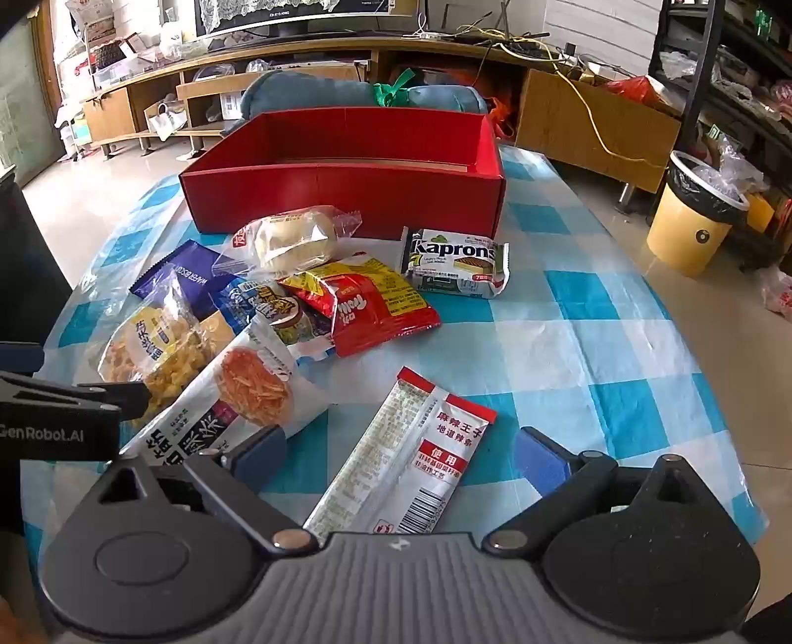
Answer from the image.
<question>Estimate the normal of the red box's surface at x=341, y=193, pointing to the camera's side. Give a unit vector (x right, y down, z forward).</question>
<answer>[-0.13, 0.73, -0.67]</answer>
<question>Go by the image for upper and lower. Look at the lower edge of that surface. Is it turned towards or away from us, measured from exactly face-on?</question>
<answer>away from us</answer>
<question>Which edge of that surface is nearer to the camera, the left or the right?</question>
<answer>the right edge</answer>
